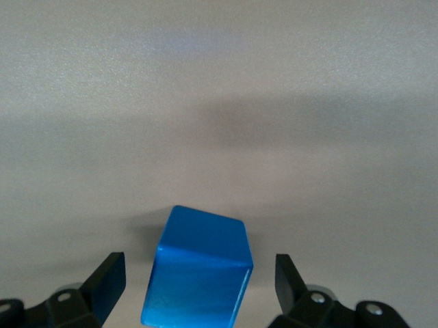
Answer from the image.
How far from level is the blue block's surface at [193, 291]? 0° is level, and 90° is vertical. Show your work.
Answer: Normal (right, down, forward): (0.04, 0.24, -0.97)
Up: (0.04, 0.25, -0.97)
Result: 1 degree
